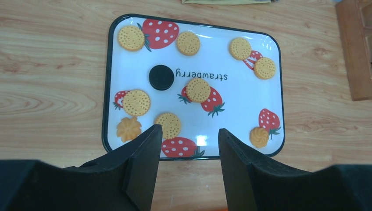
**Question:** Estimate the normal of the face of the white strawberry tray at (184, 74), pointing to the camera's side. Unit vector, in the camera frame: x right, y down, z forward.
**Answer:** x=0.22, y=-0.13, z=-0.97

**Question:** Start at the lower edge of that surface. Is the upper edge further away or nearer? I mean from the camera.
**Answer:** Further away.

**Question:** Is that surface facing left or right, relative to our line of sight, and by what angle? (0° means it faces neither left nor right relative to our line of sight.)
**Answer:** 13° right.

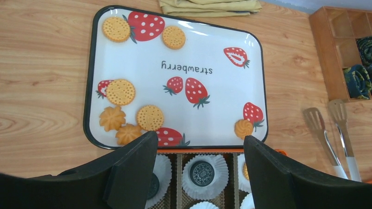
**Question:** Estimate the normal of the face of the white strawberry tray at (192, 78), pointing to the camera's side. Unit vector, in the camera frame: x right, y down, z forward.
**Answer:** x=0.26, y=-0.21, z=-0.94

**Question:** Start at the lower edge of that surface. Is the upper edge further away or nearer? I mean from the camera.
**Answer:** Further away.

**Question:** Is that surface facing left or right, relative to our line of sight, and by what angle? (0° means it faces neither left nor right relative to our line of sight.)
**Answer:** 18° right.

